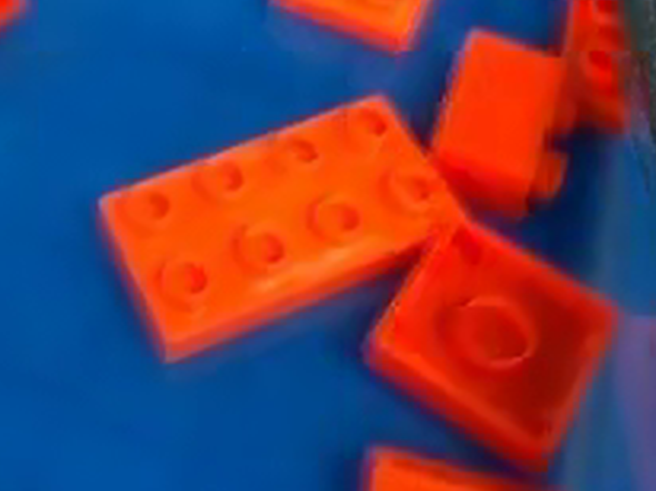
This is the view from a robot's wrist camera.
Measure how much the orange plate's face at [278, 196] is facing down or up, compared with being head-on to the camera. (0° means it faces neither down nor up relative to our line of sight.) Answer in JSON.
{"direction": "up", "degrees": 31}

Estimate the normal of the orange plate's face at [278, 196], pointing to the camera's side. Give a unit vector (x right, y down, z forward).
x=0.09, y=-0.48, z=-0.87

